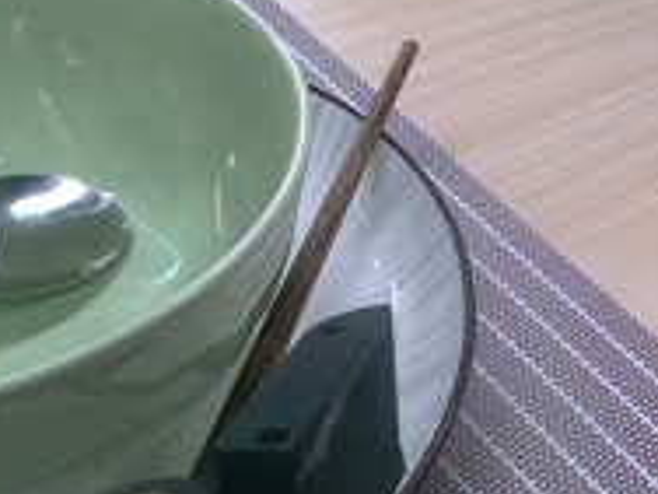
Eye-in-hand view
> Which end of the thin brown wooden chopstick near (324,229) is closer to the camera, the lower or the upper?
lower
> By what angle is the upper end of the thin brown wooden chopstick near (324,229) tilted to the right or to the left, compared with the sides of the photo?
26° right
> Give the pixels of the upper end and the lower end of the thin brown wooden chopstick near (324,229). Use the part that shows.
(414,41) and (234,418)
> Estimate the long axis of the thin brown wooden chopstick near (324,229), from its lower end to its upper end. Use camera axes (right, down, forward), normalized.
x=0.30, y=-0.67, z=0.68
